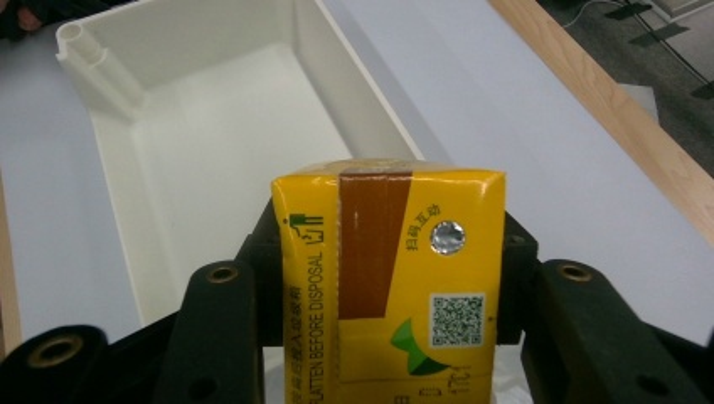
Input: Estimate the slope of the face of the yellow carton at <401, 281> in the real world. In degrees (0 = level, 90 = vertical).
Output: 30°
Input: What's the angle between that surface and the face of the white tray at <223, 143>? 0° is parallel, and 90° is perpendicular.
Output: 29°
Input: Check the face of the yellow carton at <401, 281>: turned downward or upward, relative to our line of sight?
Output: downward
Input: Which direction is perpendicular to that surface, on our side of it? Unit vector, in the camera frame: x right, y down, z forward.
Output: (-0.01, 0.13, -0.99)
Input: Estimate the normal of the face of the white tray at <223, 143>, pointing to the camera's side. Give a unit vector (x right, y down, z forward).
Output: (0.00, -0.37, -0.93)
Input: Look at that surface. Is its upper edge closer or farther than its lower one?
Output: farther
